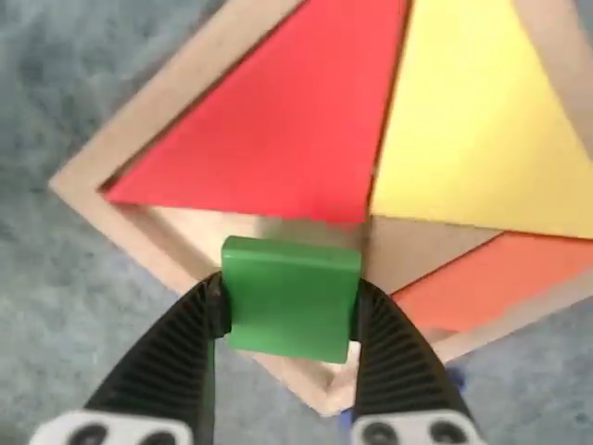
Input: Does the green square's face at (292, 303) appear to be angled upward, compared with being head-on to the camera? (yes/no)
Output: no
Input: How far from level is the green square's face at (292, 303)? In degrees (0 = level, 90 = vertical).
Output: 2°
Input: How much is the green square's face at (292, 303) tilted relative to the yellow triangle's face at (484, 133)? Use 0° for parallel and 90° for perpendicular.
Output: 6°
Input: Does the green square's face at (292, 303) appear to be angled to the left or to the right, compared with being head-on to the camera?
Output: to the left
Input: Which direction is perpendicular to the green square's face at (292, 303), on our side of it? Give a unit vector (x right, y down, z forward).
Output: (-0.13, 0.46, -0.88)
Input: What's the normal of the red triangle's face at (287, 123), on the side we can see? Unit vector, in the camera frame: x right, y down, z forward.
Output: (-0.07, 0.49, -0.87)
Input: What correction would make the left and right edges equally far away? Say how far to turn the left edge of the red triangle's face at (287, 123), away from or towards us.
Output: turn it towards us by 5°
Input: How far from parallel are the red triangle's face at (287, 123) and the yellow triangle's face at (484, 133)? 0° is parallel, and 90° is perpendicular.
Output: 2°
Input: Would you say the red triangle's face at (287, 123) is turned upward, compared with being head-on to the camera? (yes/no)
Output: no
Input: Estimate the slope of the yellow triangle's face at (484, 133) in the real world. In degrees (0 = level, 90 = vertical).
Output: 5°
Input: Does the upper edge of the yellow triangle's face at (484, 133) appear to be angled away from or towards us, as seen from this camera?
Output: towards us
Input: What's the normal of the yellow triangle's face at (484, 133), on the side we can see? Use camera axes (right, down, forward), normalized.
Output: (-0.03, 0.48, -0.88)
